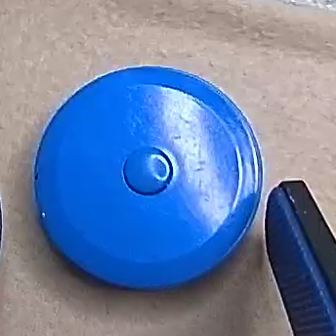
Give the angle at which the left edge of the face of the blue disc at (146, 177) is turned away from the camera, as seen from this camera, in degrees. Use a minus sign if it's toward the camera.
2

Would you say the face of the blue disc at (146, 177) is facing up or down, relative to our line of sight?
Up.

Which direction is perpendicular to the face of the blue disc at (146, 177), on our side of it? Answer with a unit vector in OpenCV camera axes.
[0.00, -0.19, -0.98]

